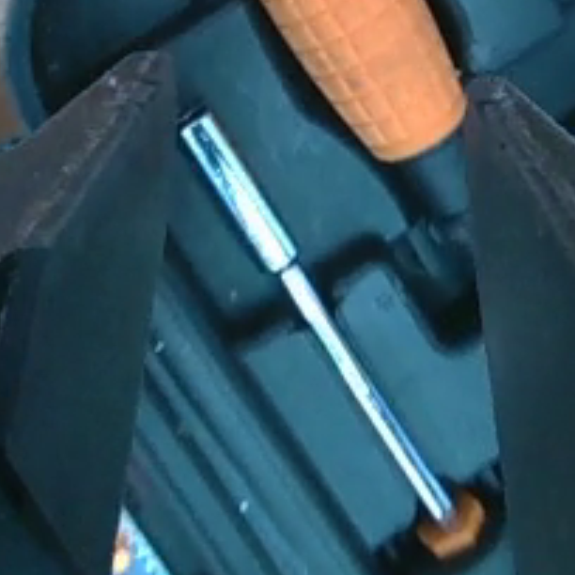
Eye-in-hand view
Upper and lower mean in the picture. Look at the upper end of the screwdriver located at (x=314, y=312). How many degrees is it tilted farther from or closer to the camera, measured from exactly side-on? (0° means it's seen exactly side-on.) 23° closer
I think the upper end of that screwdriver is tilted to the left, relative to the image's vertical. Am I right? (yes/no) yes
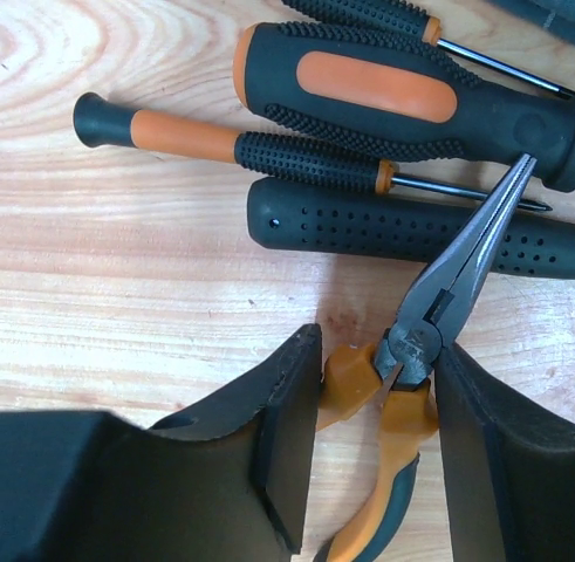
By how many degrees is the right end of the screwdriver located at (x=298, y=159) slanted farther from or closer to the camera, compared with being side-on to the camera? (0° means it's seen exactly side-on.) 16° closer
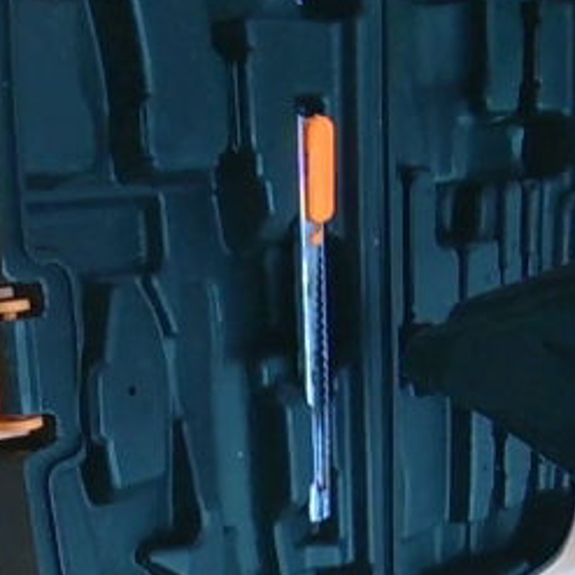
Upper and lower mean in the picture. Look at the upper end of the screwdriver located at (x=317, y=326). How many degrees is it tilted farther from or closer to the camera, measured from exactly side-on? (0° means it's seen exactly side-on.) 8° closer
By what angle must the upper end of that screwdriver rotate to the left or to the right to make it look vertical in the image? turn it 2° right
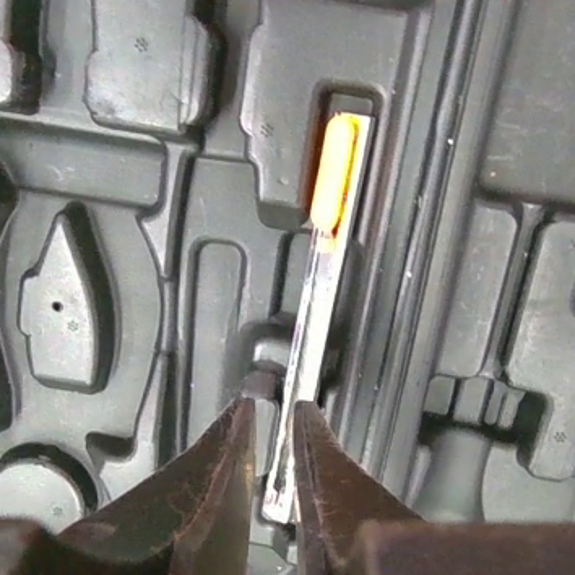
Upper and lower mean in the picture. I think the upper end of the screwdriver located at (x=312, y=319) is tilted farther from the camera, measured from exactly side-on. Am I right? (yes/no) no
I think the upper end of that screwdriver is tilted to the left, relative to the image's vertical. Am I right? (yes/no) no
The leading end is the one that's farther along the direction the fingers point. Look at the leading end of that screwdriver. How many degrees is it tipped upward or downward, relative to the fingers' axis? 62° up
